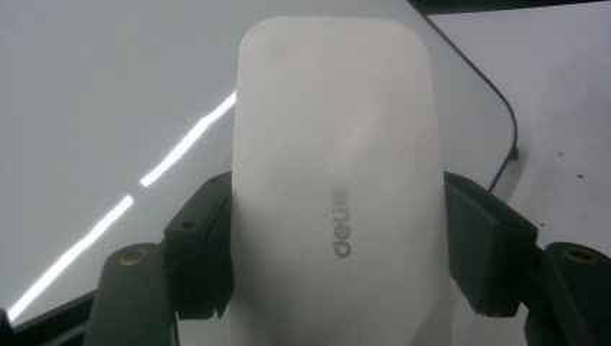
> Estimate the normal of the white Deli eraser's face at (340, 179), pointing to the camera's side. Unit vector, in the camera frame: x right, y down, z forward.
(0.01, -0.23, -0.97)
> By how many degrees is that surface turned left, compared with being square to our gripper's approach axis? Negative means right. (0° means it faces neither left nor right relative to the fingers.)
-1
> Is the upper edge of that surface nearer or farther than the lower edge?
farther
